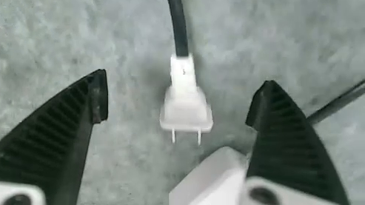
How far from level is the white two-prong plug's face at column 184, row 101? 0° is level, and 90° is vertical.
6°.
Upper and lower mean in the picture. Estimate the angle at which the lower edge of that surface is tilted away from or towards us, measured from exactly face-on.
Away by 35°.
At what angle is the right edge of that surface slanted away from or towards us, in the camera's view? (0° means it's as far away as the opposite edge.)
Towards by 4°.
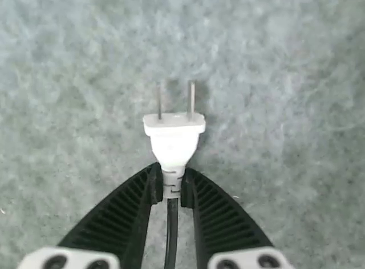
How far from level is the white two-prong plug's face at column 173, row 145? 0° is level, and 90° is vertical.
13°.
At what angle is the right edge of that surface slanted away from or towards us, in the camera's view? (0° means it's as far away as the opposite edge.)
Away by 5°.
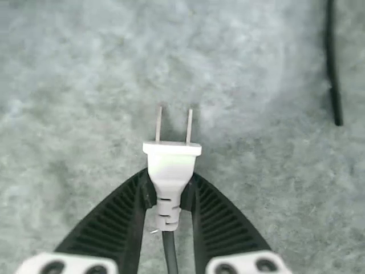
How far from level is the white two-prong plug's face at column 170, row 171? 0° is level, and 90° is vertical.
5°.
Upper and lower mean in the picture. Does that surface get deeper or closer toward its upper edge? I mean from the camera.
Closer.
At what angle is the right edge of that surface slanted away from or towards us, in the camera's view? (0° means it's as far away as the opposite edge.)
Towards by 2°.
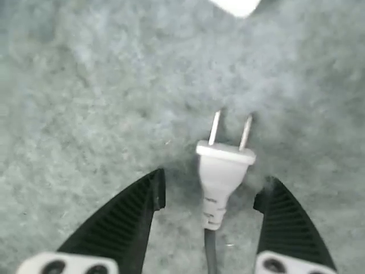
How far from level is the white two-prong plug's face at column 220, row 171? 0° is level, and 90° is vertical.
5°.
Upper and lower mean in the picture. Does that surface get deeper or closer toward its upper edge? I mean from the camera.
Closer.
